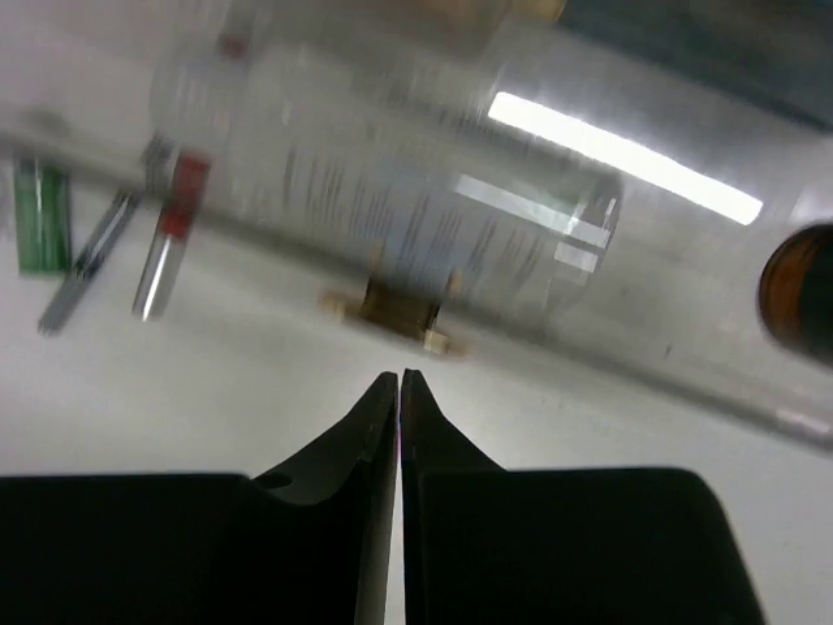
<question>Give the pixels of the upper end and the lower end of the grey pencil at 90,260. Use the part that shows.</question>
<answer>133,191 and 46,333</answer>
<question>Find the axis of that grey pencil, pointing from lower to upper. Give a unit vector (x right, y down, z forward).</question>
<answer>[0.57, -0.82, -0.08]</answer>
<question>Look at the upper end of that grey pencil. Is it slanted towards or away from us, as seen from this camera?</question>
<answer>towards us</answer>
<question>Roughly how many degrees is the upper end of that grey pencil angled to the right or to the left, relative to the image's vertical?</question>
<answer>to the right by 32°</answer>
